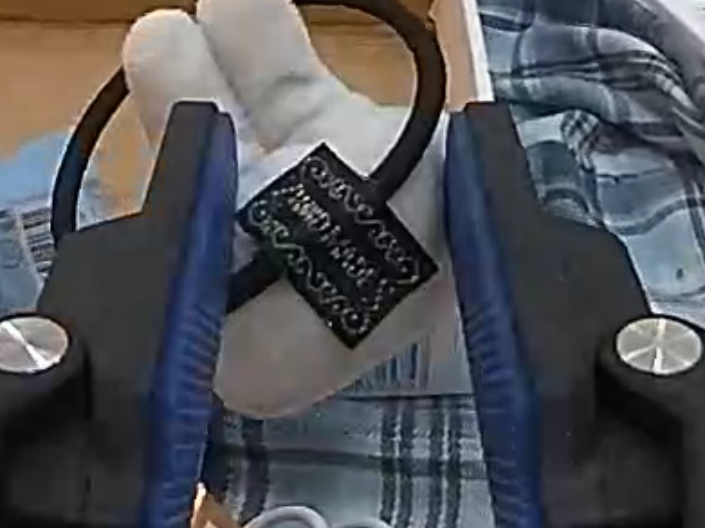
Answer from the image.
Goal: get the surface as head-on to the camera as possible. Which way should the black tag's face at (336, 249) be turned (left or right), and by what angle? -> turn it 7 degrees left
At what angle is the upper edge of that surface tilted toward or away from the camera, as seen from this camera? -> 1 degree toward the camera
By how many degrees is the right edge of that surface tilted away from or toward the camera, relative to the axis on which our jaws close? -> 7 degrees away from the camera
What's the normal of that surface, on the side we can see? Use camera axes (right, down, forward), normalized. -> [0.13, 0.03, -0.99]
